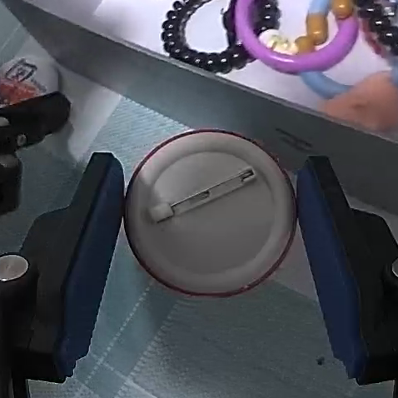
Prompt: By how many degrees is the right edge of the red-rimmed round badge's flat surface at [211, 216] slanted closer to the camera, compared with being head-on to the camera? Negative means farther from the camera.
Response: -3

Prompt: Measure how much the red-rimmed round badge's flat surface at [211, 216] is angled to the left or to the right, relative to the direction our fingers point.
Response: 4° to the right

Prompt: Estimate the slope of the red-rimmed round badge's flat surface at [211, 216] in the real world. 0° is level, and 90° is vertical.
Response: 21°

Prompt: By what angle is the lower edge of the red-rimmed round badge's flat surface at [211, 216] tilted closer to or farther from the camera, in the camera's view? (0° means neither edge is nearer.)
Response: 7° closer to the camera

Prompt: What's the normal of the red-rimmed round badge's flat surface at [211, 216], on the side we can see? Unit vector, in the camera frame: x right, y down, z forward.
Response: x=0.03, y=-0.16, z=-0.99

